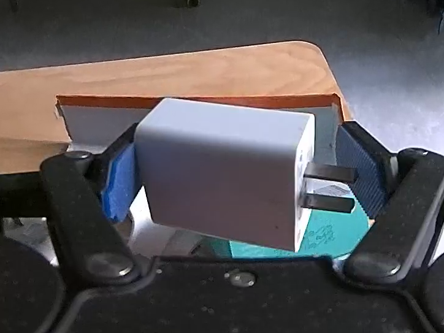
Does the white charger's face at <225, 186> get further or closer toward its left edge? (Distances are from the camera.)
further
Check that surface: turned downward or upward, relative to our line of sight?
downward
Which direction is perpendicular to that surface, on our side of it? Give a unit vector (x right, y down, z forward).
x=-0.32, y=0.59, z=-0.74
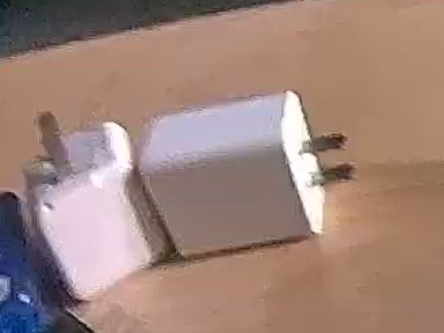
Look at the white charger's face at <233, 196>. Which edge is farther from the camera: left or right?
the left edge
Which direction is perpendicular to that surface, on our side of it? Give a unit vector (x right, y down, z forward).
x=-0.18, y=0.60, z=-0.78
